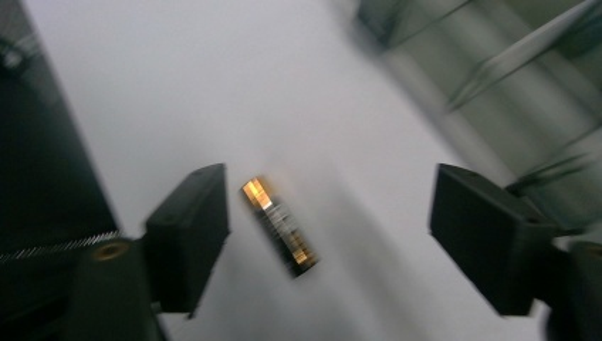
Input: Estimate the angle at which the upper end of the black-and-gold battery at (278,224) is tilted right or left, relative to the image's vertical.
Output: 33° left
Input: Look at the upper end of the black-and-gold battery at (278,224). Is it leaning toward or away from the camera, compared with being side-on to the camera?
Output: Away
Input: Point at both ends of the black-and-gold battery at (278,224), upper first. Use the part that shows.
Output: (250,180) and (308,269)
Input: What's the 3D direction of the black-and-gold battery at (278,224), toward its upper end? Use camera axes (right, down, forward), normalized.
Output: x=-0.56, y=-0.79, z=0.24
